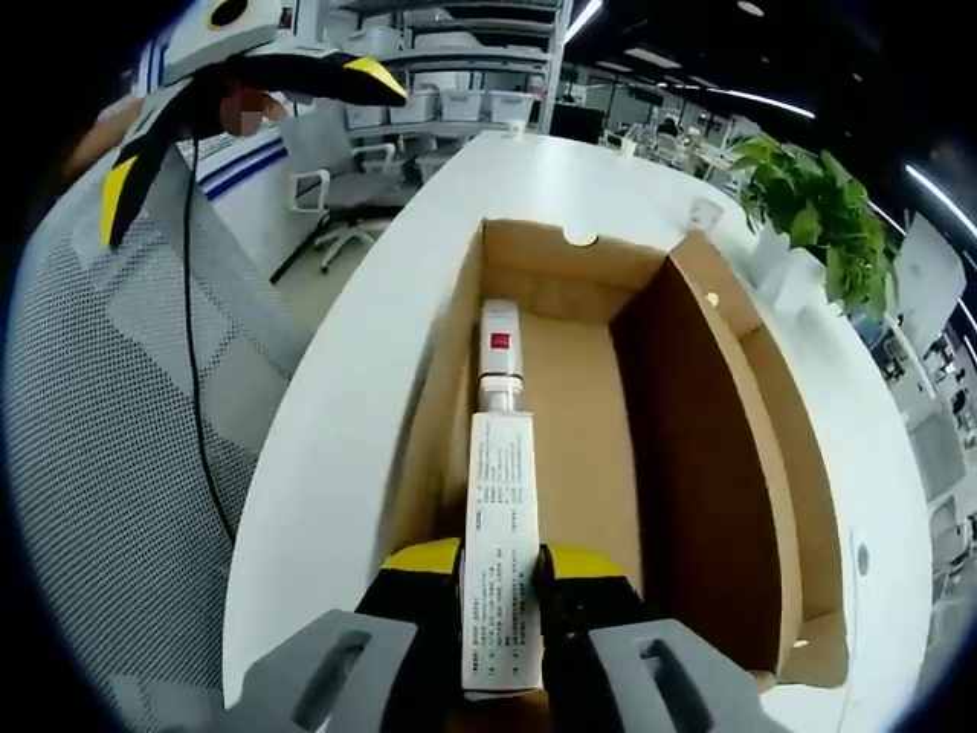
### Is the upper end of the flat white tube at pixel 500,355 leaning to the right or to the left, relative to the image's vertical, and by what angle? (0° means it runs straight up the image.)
1 deg right

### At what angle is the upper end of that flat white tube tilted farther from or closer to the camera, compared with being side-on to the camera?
42 deg farther

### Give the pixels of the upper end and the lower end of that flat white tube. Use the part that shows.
501,300 and 499,411

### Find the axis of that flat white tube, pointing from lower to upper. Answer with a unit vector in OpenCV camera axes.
x=0.03, y=-0.79, z=0.62

